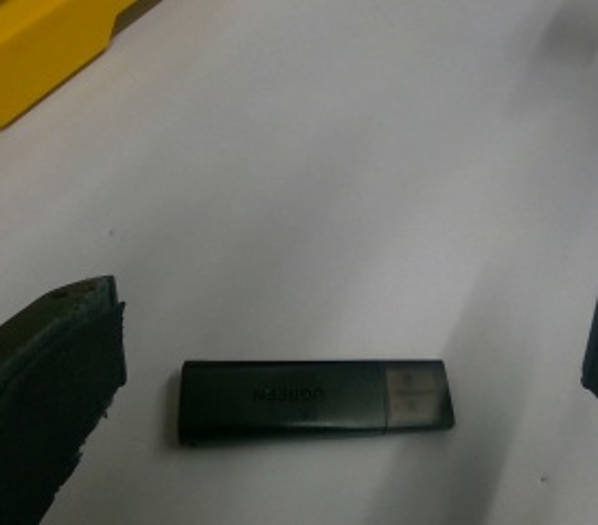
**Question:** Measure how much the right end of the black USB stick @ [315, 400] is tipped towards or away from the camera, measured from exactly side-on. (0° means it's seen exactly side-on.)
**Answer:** 6° away

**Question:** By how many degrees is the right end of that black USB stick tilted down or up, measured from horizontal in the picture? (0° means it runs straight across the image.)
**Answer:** 0°

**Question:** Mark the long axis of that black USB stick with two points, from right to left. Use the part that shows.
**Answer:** [452, 400] and [179, 399]

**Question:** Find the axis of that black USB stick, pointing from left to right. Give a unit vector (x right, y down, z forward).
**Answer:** (1.00, 0.03, 0.05)

